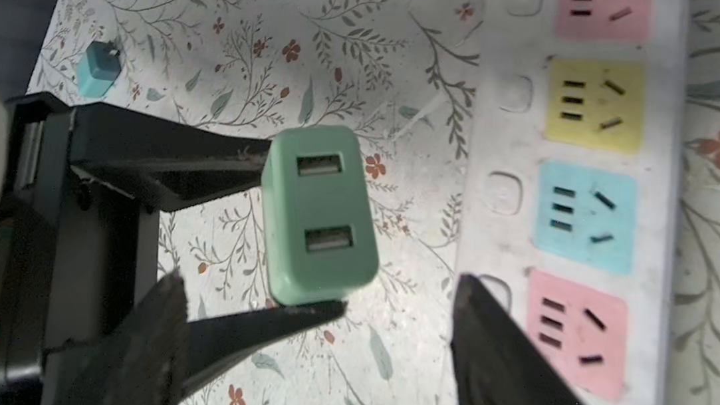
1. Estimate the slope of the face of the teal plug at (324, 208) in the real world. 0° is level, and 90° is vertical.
51°
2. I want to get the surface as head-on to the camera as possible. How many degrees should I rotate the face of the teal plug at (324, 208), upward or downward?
turn it 12° downward
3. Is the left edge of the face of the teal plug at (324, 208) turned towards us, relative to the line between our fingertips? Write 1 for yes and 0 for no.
1
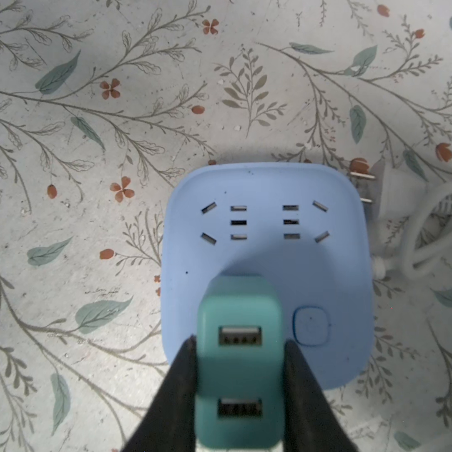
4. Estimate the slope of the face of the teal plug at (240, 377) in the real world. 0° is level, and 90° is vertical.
4°
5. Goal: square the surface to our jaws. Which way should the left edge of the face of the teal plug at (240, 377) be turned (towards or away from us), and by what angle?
turn it 1° towards us
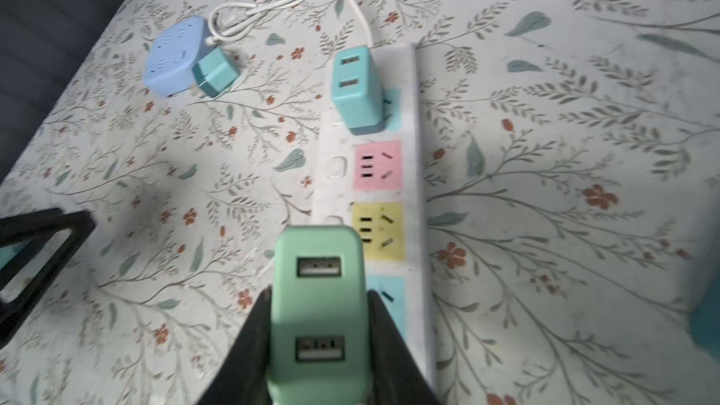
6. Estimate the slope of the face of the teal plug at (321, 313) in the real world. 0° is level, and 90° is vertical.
21°
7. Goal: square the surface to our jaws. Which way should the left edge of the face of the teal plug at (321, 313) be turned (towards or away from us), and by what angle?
turn it 3° towards us
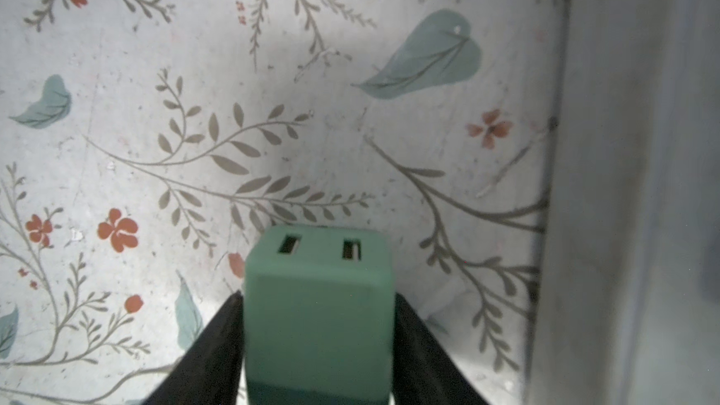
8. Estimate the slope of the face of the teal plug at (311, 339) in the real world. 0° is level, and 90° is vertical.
5°
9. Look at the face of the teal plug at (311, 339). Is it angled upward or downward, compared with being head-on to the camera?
downward
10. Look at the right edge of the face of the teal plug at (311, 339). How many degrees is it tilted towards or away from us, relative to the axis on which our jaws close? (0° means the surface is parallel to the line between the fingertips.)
6° towards us
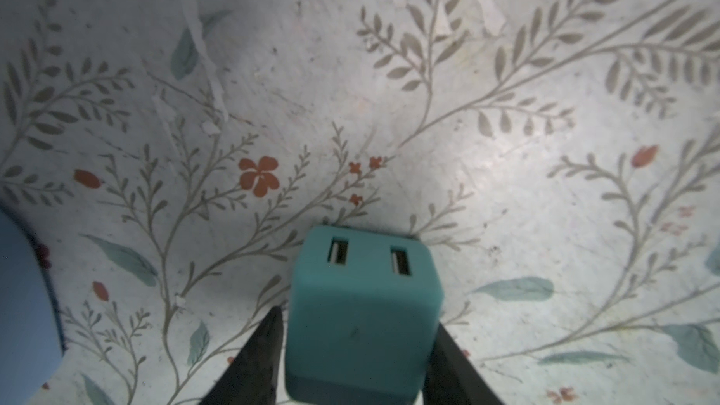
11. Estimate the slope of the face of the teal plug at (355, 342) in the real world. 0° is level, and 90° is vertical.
8°
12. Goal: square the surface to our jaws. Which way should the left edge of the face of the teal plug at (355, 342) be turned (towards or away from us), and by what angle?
turn it 2° towards us
